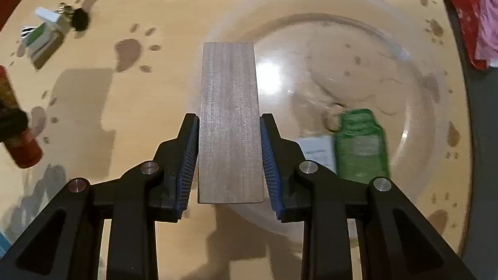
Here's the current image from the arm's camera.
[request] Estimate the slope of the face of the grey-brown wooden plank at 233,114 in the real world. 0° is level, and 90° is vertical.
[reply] 10 degrees.
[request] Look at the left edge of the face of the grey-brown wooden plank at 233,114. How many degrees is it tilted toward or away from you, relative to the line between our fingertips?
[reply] 0 degrees.
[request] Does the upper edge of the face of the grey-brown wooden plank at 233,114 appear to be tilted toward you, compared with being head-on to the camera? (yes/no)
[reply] No.
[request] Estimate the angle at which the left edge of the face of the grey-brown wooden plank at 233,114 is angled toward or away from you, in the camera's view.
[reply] 0 degrees.
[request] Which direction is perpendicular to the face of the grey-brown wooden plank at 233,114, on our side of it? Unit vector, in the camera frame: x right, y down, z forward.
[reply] (0.06, -0.31, -0.95)
